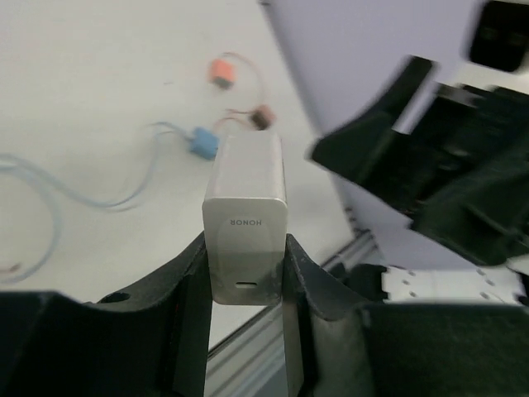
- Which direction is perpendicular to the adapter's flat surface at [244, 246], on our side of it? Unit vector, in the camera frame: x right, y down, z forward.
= [0.03, 0.53, -0.85]
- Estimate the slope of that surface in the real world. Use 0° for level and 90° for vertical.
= 63°
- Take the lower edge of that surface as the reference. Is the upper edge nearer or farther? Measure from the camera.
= nearer
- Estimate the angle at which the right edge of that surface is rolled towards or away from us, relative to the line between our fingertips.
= 2° away from us
